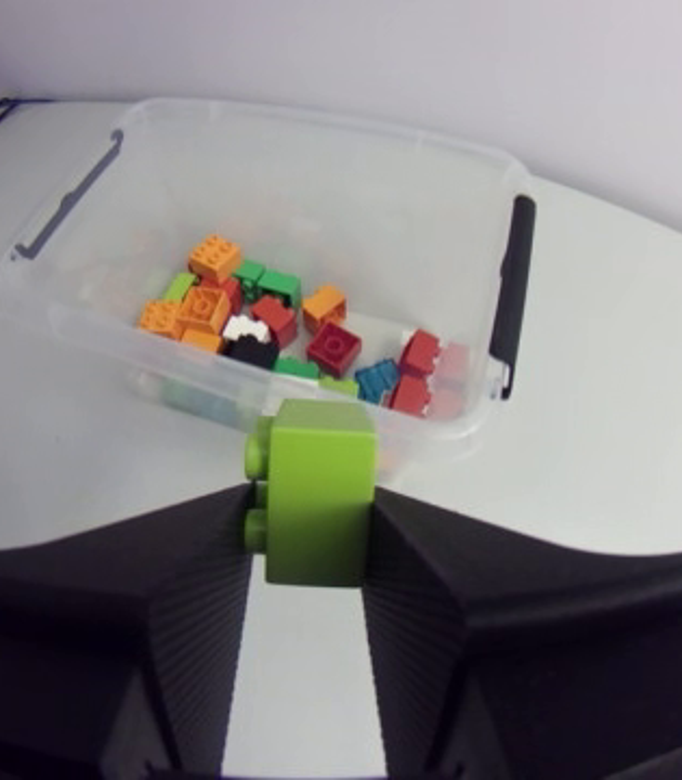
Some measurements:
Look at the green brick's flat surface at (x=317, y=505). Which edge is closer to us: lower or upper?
upper
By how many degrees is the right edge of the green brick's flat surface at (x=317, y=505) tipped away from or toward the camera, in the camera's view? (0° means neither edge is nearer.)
0 degrees
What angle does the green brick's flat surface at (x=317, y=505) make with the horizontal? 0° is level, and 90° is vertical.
34 degrees
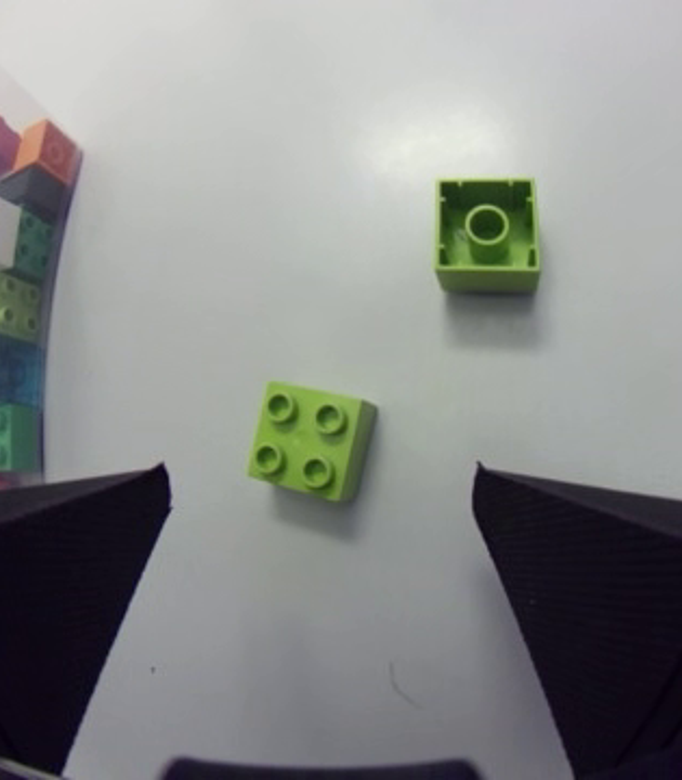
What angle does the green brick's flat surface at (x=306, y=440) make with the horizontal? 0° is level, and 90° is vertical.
1 degree
